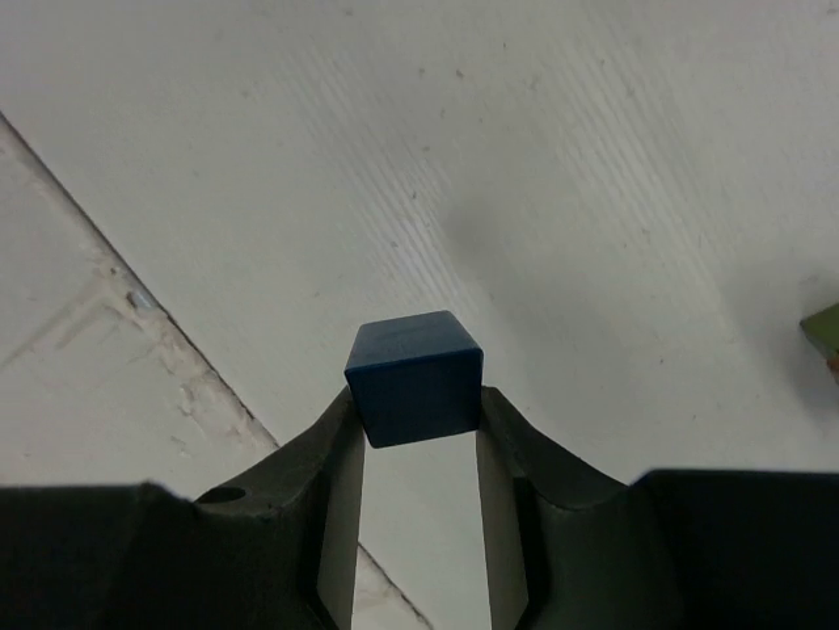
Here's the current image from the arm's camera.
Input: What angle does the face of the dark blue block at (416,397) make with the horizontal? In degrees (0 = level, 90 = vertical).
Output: 16°
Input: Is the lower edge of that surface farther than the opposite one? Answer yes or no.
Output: yes
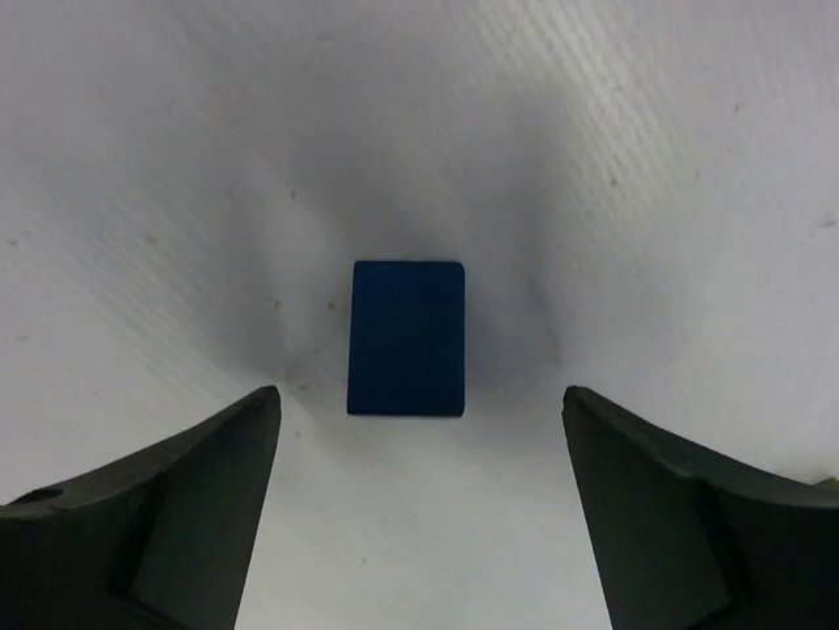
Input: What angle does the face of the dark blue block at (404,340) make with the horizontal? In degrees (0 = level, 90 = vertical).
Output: 43°
